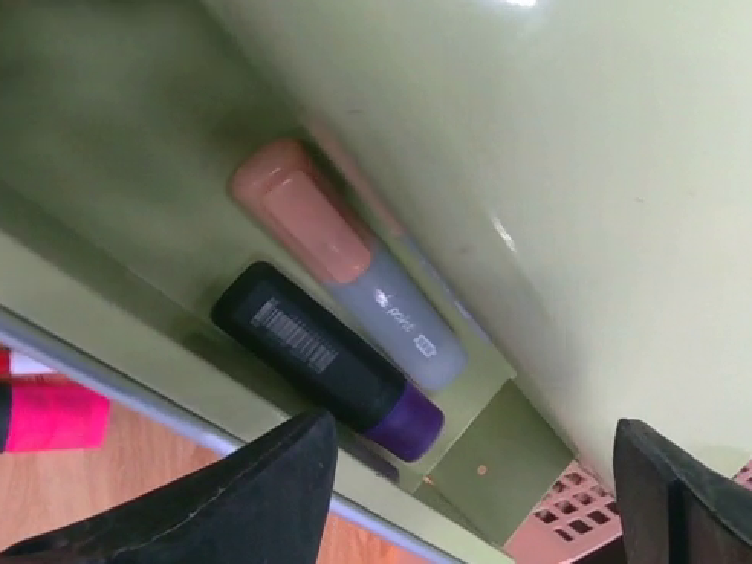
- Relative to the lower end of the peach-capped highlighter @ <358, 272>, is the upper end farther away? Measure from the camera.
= No.
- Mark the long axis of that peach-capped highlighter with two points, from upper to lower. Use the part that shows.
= <254, 154> and <452, 380>
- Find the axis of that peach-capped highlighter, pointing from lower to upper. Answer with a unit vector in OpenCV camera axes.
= [-0.51, -0.60, -0.62]
